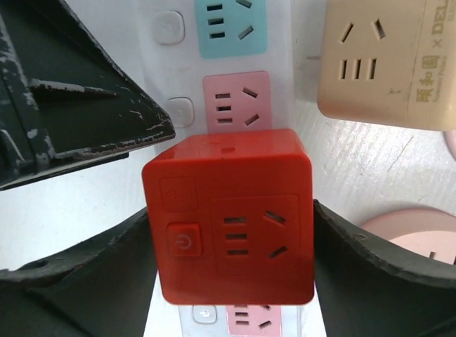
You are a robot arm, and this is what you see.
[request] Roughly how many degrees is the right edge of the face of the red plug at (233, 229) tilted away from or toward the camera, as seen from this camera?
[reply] 6° toward the camera
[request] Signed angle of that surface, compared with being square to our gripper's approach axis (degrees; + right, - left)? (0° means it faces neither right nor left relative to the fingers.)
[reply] -5
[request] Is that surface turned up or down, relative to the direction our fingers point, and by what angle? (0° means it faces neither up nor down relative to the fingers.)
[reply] 37° up
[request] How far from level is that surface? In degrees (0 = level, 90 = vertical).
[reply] 4°
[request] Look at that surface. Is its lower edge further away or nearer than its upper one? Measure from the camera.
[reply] Further away
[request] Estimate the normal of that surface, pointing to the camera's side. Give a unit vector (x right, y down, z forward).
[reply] (-0.11, 0.24, -0.97)
